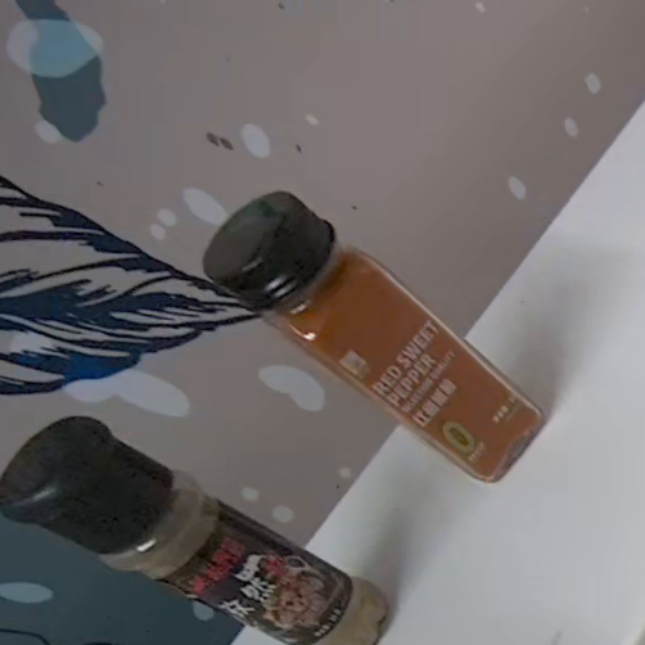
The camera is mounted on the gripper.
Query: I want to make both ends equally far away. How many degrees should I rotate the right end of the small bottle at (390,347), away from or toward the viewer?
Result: Turn it 20° toward the viewer.
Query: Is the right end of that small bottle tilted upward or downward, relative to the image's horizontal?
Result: Down.
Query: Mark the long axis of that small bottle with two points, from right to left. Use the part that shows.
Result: (521,453) and (229,217)
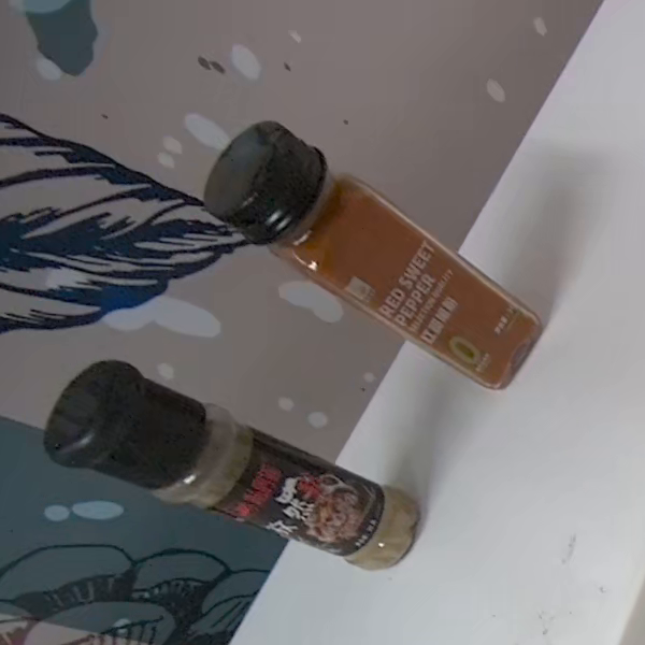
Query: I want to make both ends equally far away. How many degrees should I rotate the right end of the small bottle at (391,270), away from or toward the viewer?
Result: Turn it 21° toward the viewer.
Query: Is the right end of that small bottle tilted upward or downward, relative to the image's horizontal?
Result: Down.
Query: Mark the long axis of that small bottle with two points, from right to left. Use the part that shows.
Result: (524,360) and (220,154)
